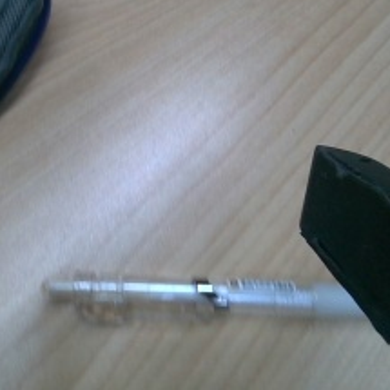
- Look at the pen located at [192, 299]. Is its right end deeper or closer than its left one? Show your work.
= Ends: right [361, 300]; left [43, 298]
Axis, left to right (right, down, forward): [0.99, 0.00, 0.17]
Result: deeper
